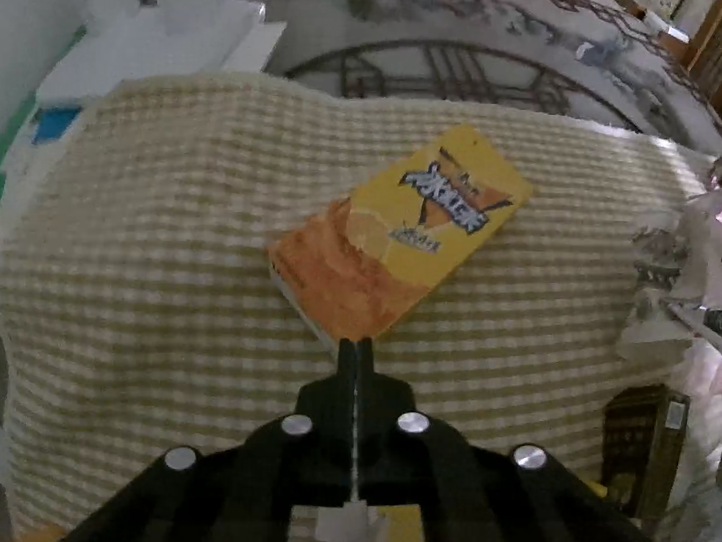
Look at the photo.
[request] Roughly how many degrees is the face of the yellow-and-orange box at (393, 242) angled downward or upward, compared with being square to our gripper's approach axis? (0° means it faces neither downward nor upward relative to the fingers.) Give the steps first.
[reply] Normal (right, down, forward): (0.07, -0.36, -0.93)
Fingers: (-0.02, -0.30, 0.95)
Result: up by 38°
